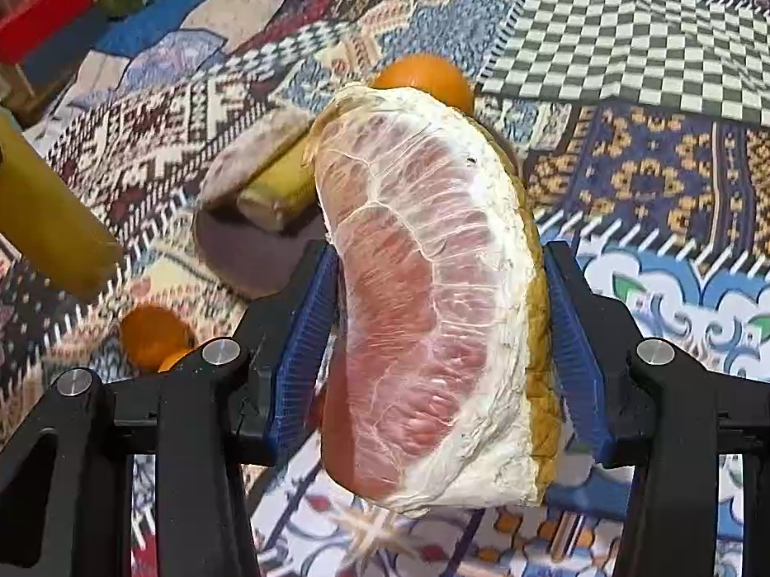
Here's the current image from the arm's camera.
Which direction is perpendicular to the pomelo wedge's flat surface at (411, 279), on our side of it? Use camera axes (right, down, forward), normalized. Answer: x=-0.48, y=-0.29, z=-0.83
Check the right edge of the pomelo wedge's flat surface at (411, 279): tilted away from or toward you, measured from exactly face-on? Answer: Toward.
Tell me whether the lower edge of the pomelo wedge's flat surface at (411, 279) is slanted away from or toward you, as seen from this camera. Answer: Toward.
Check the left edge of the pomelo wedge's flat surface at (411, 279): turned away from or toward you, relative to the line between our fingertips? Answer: Away.
